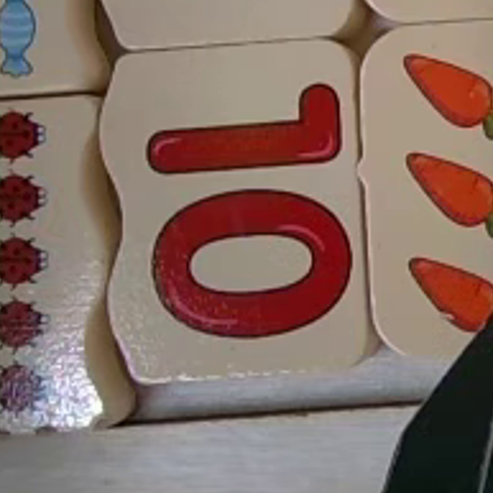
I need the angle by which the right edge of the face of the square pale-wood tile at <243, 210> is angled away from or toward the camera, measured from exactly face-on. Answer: toward by 25°
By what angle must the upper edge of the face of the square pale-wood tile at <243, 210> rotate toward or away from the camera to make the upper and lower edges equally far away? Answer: turn it away from the camera by 2°
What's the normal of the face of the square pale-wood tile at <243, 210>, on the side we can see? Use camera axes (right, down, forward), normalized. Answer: (-0.42, 0.07, -0.90)
